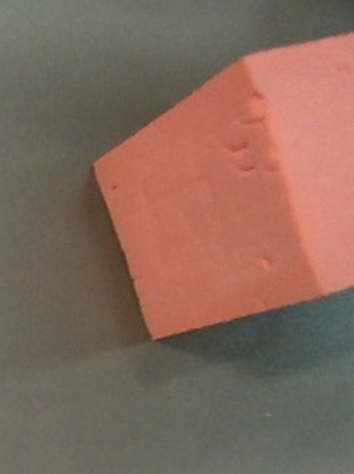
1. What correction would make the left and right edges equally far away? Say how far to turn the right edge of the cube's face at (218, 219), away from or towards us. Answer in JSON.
{"turn": "away", "degrees": 43}
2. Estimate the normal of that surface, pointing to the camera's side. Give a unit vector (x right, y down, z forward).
x=-0.70, y=0.15, z=-0.70
